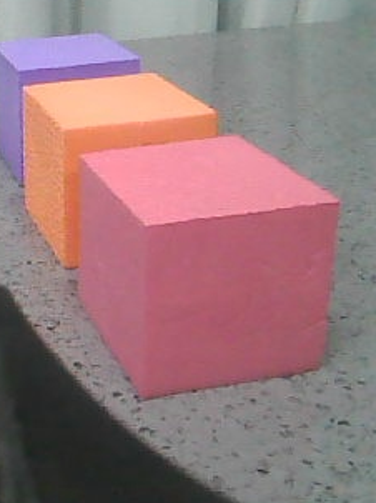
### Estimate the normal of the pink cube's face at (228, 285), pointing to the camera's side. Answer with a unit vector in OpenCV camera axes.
x=0.40, y=0.44, z=-0.81

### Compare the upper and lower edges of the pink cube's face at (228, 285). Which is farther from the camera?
Lower.

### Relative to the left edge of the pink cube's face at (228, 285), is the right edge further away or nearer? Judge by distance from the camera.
Further away.

